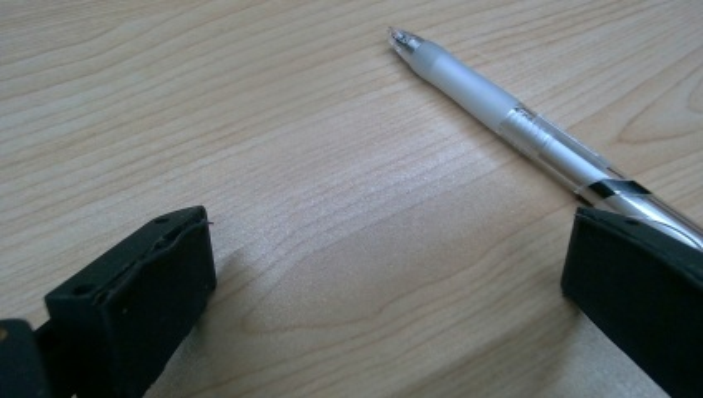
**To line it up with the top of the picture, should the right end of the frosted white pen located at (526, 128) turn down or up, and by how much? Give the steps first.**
Ends: right (700, 251); left (387, 32)
Result: turn it 35° up

